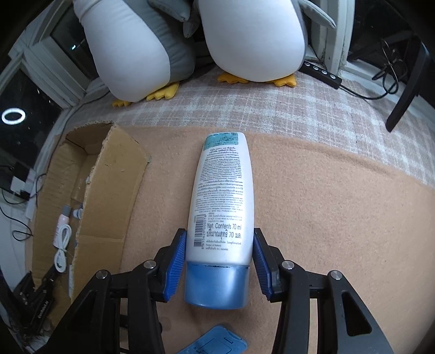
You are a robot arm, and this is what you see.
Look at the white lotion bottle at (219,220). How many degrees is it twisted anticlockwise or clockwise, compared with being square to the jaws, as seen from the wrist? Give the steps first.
Ends: upper (226,131); lower (211,308)
Axis, lower to upper (right, down, forward): (0.08, -0.86, 0.50)
Fingers: (0.00, -0.19, 0.98)
Result: clockwise by 6 degrees

